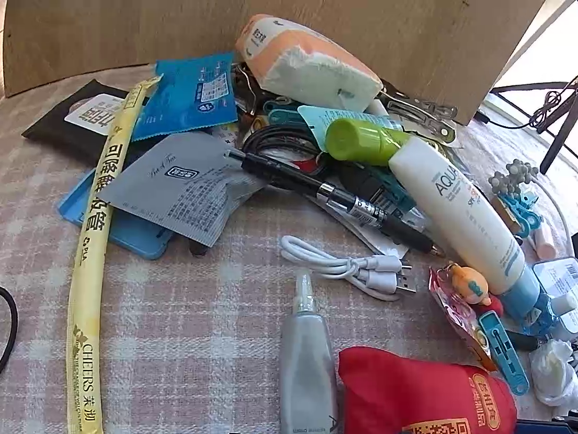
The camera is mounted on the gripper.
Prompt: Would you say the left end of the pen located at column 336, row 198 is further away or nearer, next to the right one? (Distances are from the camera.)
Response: Nearer.

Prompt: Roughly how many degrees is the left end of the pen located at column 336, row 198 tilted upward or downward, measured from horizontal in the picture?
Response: 25 deg up.

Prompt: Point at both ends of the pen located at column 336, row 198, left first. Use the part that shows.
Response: column 226, row 154 and column 442, row 255

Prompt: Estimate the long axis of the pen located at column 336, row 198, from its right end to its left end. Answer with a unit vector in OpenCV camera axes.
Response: (-0.91, -0.38, -0.16)

